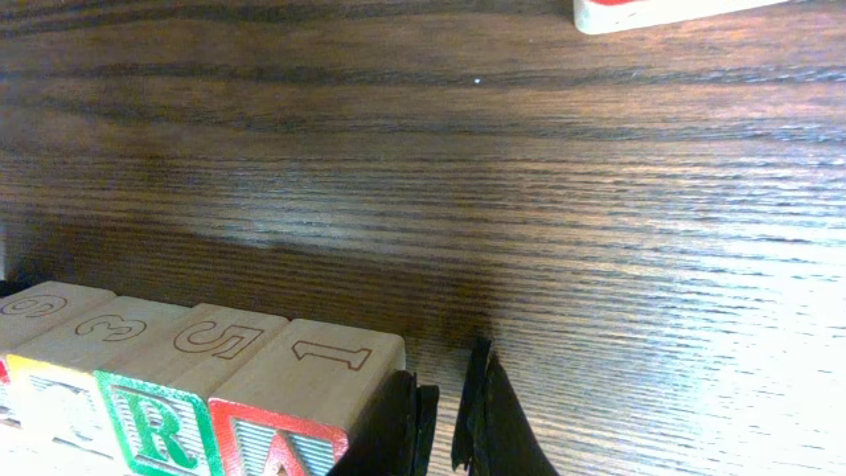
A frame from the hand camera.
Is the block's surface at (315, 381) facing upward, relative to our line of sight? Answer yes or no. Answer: Yes
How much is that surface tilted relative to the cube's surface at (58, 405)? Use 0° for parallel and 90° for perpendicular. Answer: 89°
